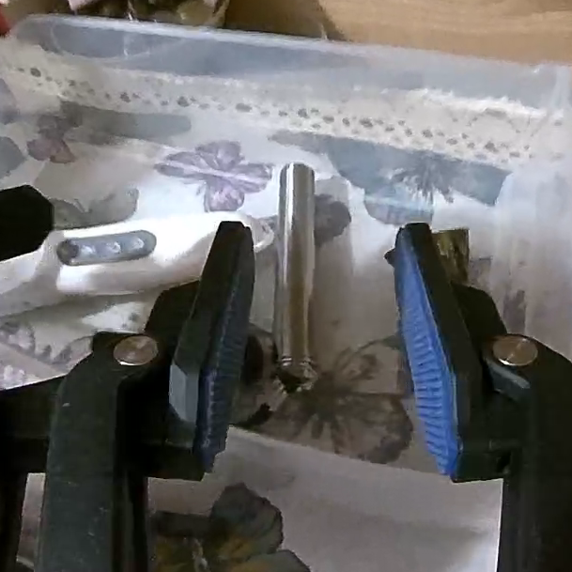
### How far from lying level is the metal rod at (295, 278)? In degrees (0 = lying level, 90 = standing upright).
1°

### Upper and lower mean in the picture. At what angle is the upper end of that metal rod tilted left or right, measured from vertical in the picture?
1° right

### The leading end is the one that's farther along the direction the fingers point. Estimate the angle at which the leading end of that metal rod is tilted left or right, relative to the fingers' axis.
0°

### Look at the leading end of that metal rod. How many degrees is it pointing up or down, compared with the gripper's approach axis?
24° up

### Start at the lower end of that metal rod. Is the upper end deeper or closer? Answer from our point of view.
deeper

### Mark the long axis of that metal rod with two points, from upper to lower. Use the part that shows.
(298, 164) and (292, 391)

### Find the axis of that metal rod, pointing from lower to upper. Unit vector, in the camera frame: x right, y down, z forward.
[0.03, -0.84, 0.54]

